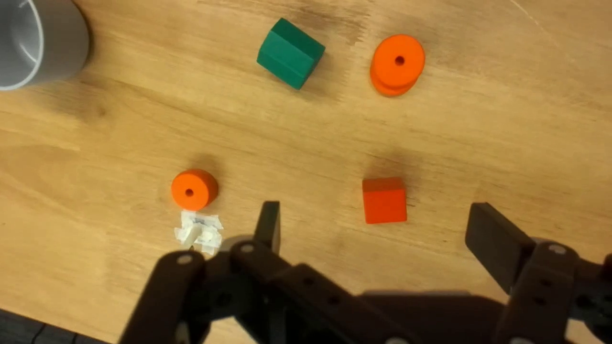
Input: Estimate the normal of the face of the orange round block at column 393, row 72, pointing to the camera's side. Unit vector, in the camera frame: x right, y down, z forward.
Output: x=-0.13, y=0.25, z=-0.96
